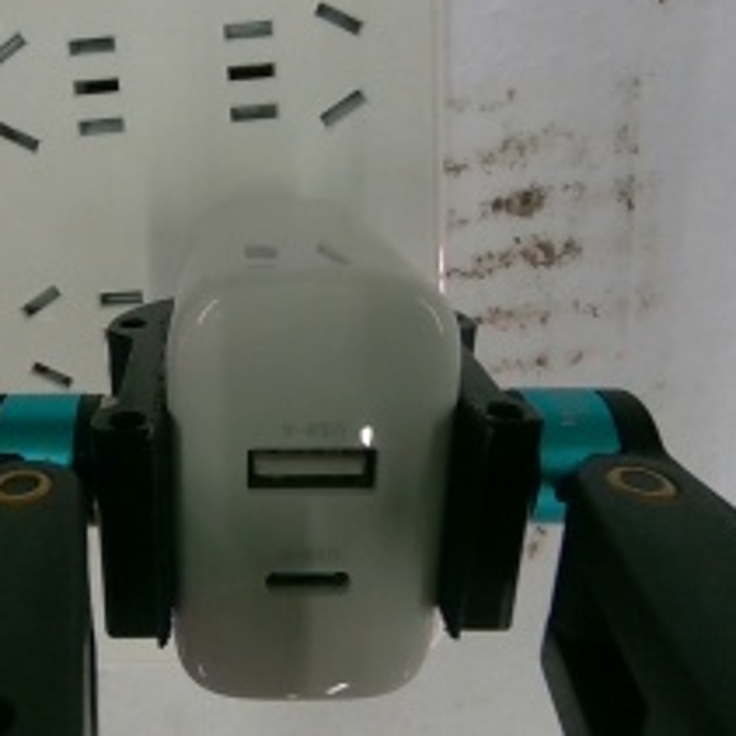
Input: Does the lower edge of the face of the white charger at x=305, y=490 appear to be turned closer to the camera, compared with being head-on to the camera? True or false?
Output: False
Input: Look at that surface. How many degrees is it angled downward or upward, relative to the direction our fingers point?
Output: Up by 2°
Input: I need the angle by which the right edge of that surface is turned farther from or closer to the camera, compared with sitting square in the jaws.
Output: Closer by 1°
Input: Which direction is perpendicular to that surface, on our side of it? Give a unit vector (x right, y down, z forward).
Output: [0.19, 0.33, -0.92]
